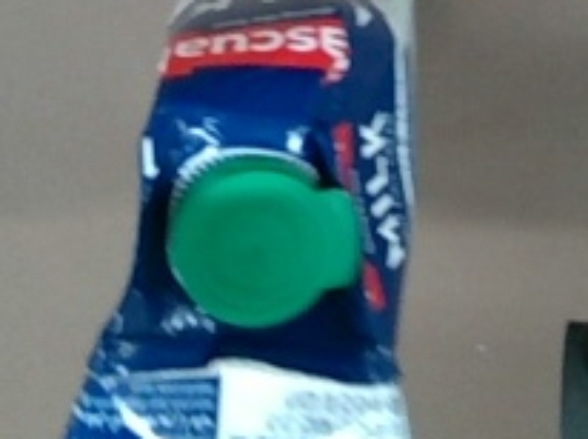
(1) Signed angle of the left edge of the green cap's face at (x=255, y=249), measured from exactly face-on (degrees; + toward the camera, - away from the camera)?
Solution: 4
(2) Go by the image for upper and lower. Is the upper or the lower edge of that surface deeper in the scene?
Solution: Lower
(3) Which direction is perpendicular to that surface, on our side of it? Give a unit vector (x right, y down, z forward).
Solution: (0.09, 0.30, -0.95)
